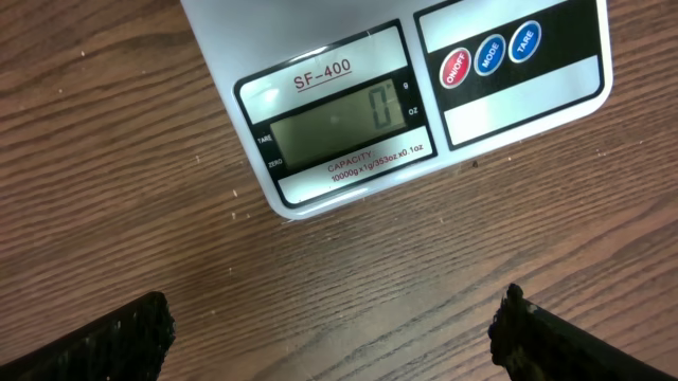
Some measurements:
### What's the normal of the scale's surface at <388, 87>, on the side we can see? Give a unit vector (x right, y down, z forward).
[0.06, 0.29, -0.95]

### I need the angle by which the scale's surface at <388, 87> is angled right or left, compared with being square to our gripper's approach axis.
right by 4°

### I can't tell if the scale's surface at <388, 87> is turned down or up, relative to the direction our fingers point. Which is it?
up

